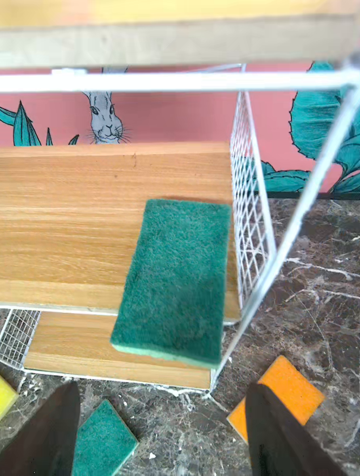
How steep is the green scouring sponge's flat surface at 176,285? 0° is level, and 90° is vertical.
2°
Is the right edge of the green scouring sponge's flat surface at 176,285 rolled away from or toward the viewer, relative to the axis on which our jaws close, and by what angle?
toward by 7°
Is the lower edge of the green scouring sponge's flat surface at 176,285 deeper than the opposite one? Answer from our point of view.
no
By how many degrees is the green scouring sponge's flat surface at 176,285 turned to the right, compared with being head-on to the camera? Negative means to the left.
-4
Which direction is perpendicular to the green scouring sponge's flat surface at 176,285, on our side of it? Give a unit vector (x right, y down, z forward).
x=-0.05, y=-0.57, z=-0.82
